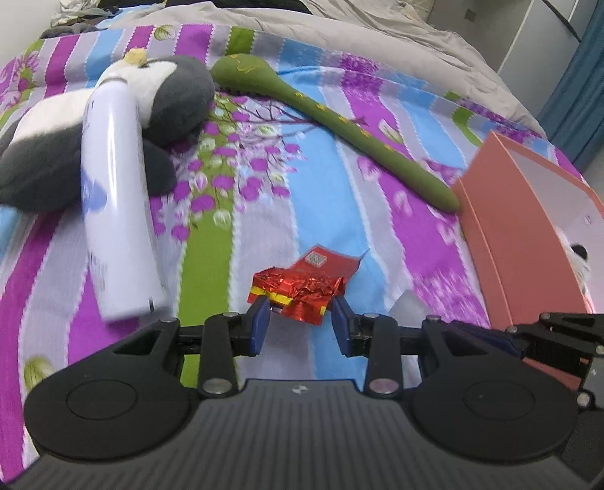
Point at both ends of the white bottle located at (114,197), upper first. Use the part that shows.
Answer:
(114,77) and (137,316)
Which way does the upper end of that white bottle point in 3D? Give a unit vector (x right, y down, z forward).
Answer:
x=-0.29, y=-0.95, z=0.09
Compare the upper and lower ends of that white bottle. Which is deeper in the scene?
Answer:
The upper end.
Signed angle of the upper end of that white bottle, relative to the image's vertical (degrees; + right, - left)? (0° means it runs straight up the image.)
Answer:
-6
